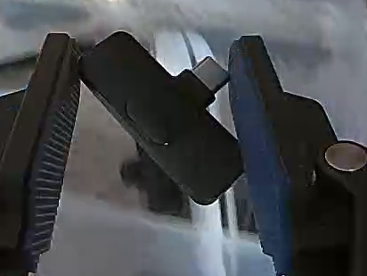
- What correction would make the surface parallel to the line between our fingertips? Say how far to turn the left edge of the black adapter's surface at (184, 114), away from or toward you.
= Turn it toward me by 2°
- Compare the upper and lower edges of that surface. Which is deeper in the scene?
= The upper edge
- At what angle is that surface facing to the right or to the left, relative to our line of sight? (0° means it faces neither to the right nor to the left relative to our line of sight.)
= To the right by 1°
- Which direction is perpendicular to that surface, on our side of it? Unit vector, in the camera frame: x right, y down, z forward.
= x=0.02, y=-0.17, z=-0.98
